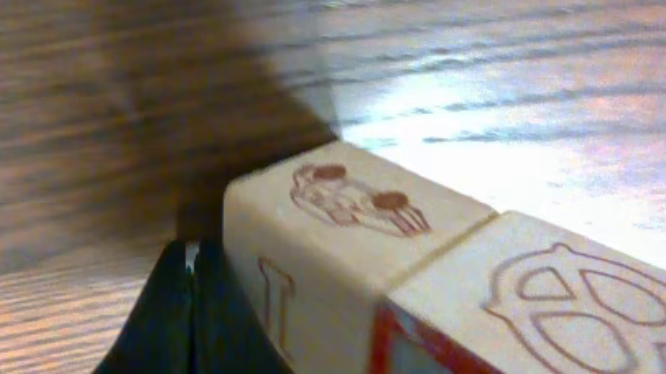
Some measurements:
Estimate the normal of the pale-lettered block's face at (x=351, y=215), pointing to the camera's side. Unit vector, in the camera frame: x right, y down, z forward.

[0.06, -0.86, -0.50]

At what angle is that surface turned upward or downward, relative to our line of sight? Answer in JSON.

{"direction": "up", "degrees": 57}

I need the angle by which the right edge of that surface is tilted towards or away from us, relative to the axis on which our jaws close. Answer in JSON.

{"direction": "towards", "degrees": 3}

